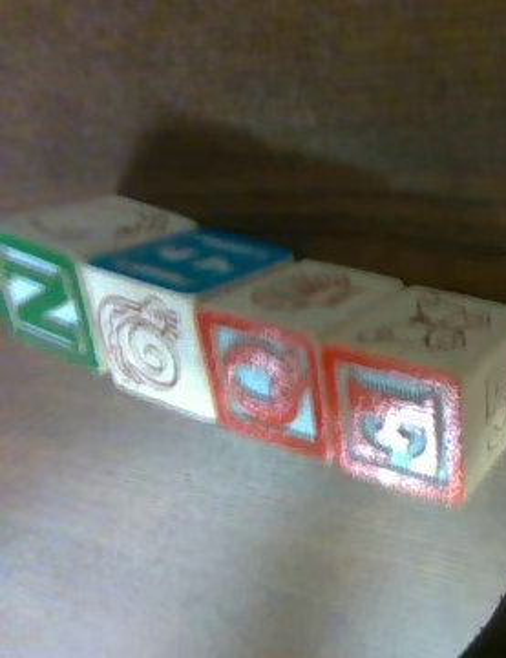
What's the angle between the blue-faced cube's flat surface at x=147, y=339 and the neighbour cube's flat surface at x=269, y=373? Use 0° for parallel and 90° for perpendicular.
1 deg.

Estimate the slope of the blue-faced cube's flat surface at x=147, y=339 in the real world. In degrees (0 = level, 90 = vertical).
1 deg.

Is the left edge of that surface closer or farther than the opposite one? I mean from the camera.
Farther.

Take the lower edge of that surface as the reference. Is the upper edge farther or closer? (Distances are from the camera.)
Closer.

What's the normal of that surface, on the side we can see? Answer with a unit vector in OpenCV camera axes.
x=-0.70, y=0.37, z=-0.61

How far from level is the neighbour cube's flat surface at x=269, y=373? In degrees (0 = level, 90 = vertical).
2 deg.

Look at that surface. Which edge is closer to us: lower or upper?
The upper edge.

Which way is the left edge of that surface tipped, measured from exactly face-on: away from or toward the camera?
Away from the camera.

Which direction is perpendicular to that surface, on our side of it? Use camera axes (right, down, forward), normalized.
x=-0.69, y=0.38, z=-0.62

